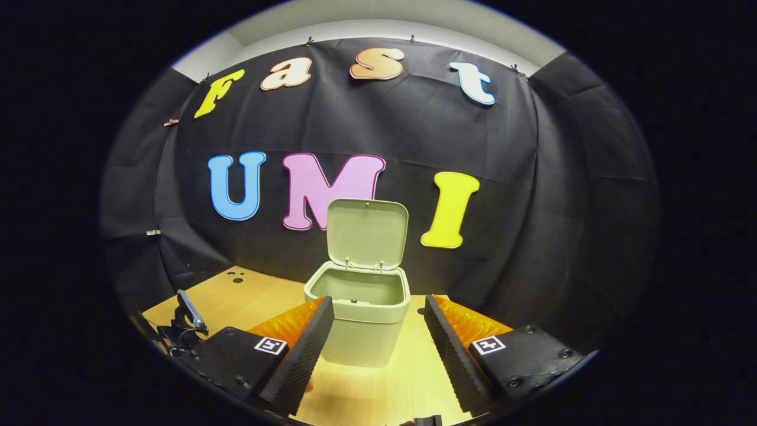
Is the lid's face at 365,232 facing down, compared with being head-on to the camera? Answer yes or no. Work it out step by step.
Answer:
Normal (right, down, forward): x=-0.07, y=0.28, z=-0.96
Result: yes
